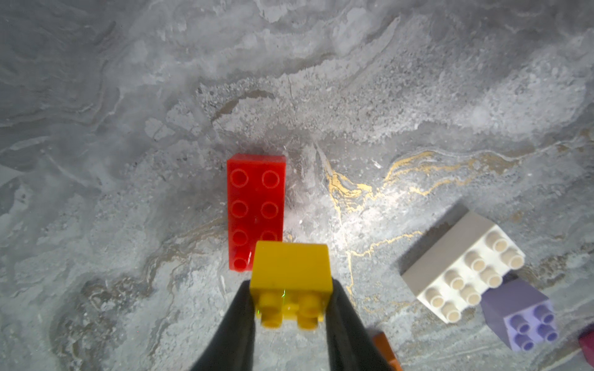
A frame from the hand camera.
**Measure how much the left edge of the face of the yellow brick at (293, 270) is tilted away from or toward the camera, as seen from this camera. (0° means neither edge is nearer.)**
2° toward the camera

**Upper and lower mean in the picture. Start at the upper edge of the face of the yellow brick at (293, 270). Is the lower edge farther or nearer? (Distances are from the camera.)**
Nearer

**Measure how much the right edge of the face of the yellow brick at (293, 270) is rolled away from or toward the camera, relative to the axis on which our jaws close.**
2° away from the camera

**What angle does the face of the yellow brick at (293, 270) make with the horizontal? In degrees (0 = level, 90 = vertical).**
65°

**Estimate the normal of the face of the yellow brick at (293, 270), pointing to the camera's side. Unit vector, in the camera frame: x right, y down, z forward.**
x=0.04, y=-0.74, z=-0.67

